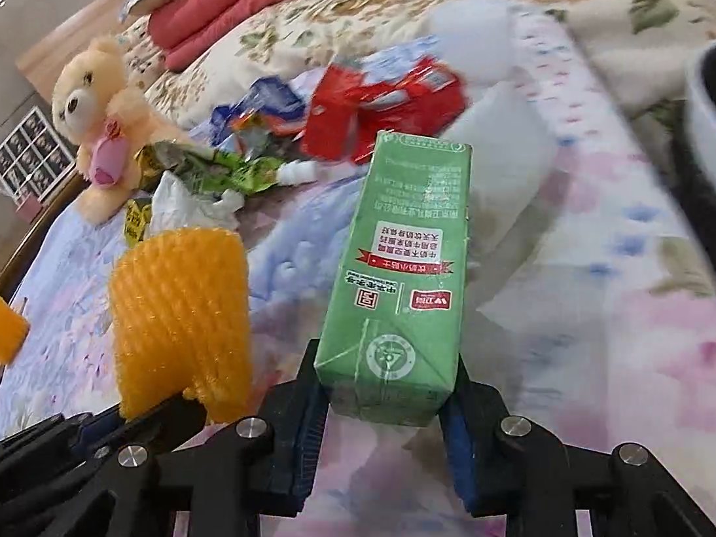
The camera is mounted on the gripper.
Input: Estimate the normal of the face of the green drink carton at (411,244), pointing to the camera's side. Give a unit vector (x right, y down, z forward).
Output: (-0.13, -0.54, -0.83)
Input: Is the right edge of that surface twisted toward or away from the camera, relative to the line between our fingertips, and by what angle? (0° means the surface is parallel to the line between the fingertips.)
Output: 5° toward the camera
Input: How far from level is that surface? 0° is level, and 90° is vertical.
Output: 19°
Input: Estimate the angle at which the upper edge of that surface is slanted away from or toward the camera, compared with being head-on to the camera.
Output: 36° away from the camera
